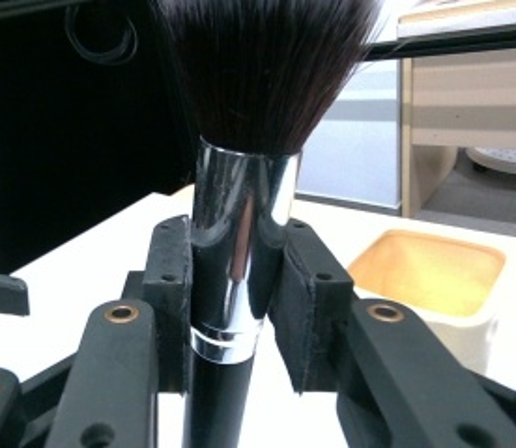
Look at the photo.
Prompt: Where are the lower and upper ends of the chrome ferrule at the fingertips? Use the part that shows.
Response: (219, 362) and (248, 147)

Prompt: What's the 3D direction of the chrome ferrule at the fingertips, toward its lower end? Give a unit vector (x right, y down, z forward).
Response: x=-0.14, y=0.90, z=0.41

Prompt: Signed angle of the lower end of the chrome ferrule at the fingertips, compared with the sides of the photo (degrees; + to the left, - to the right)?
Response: 8

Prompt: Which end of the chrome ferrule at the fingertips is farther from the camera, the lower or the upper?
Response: The lower end.

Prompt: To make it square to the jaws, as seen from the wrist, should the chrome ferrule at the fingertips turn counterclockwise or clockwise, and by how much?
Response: Turn it counterclockwise by 4°.

